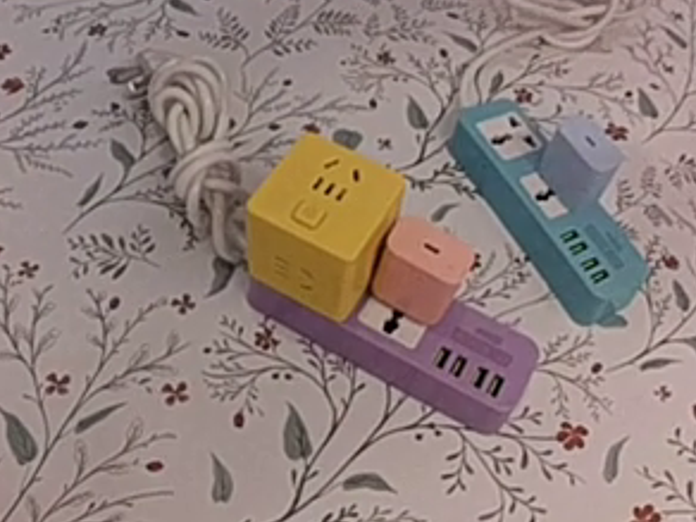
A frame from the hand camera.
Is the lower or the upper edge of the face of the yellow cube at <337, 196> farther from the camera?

The upper edge

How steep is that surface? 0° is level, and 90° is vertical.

5°

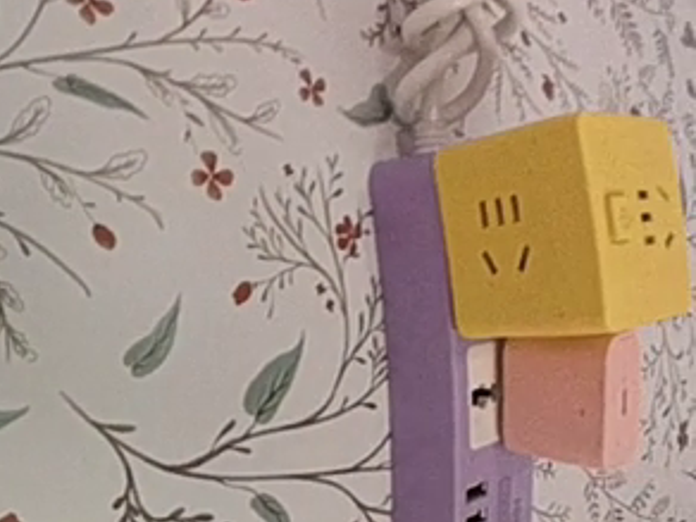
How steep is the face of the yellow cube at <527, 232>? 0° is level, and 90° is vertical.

86°

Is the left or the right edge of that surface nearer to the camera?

The right edge

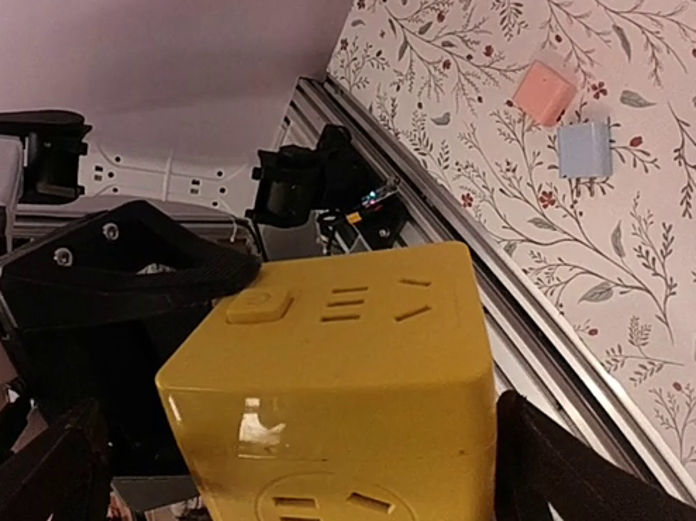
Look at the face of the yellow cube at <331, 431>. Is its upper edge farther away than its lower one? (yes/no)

No

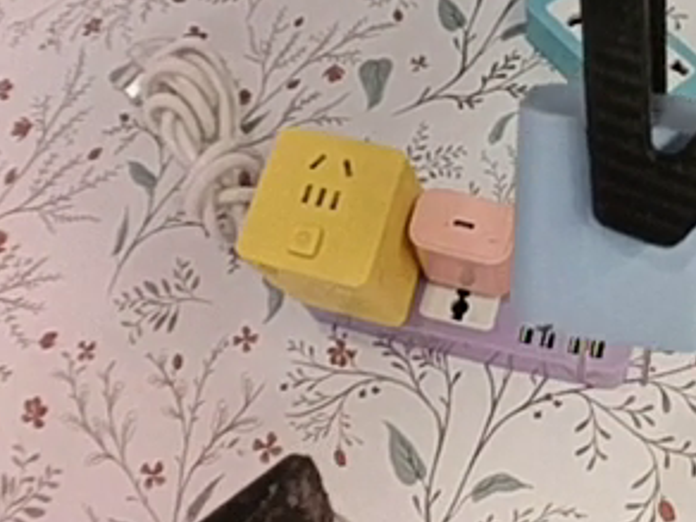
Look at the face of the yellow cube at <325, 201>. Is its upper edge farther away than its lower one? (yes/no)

Yes

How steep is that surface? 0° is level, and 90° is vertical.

5°

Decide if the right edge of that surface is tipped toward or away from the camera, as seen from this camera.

Toward the camera

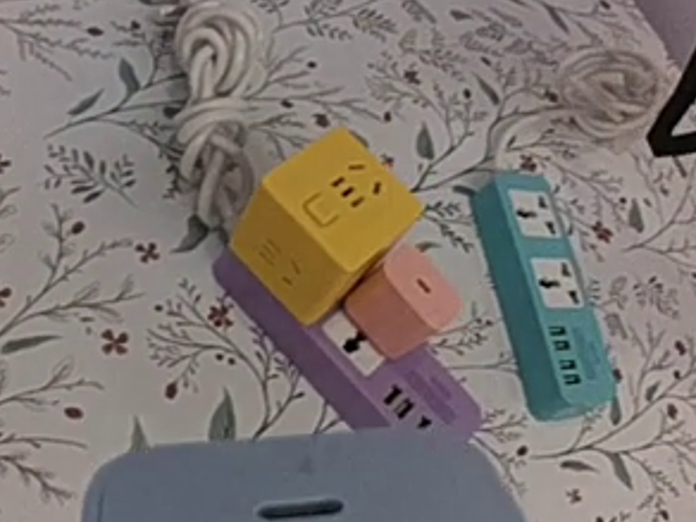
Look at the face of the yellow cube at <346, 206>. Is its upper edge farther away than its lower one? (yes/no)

Yes

